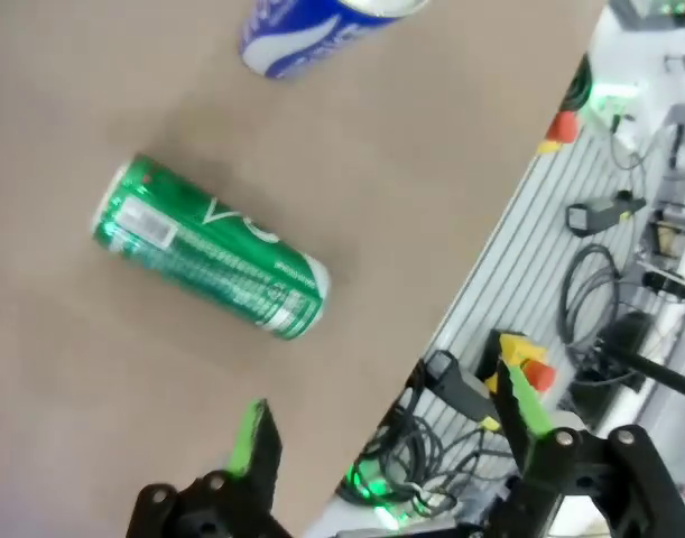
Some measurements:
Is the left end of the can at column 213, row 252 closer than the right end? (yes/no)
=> Yes
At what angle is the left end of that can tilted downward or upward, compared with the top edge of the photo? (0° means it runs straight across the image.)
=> Upward by 30 degrees
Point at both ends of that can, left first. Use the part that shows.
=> column 107, row 188 and column 322, row 313
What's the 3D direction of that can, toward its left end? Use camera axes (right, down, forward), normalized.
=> x=-0.74, y=-0.47, z=-0.47
